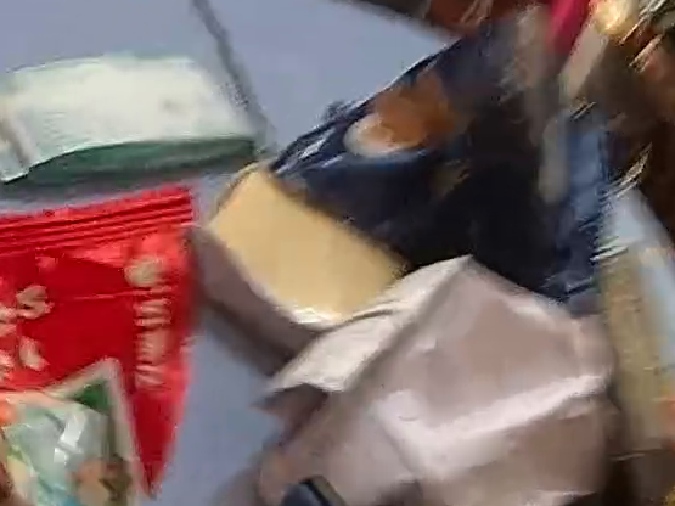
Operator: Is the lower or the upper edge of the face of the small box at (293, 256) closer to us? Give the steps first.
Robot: Normal (right, down, forward): [0.50, -0.58, -0.64]
Result: lower
